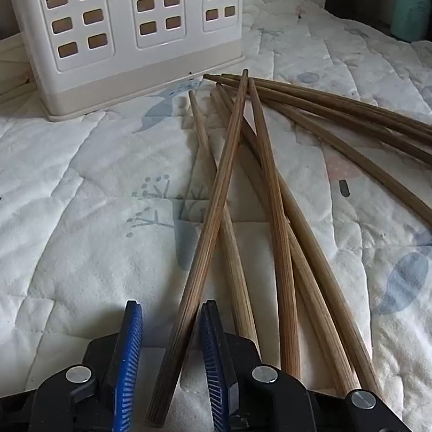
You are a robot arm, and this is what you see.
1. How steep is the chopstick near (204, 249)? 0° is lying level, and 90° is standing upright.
1°.
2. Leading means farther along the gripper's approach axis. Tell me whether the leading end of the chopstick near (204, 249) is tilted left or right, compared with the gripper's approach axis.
Right.
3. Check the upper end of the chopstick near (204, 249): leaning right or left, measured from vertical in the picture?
Right.
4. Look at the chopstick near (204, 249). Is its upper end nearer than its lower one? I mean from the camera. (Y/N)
N
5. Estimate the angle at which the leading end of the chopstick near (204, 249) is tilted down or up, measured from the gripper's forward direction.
Up by 38°.
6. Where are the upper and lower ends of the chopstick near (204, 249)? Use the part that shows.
(247, 70) and (153, 425)
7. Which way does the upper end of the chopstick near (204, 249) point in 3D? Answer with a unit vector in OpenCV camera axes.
x=0.19, y=-0.75, z=0.63
